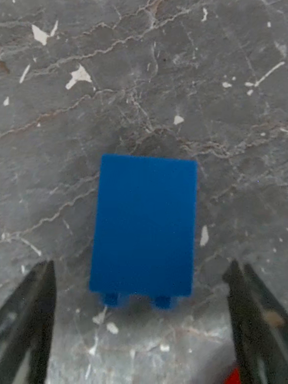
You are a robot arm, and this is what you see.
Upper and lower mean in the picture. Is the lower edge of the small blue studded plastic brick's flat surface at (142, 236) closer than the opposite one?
nope
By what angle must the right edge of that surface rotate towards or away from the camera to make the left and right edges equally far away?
turn it towards the camera by 4°
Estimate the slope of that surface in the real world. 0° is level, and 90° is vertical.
1°
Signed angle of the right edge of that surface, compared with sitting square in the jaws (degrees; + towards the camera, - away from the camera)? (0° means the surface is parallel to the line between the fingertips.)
-5
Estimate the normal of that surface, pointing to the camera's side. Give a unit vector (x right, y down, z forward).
x=0.07, y=0.07, z=-0.99
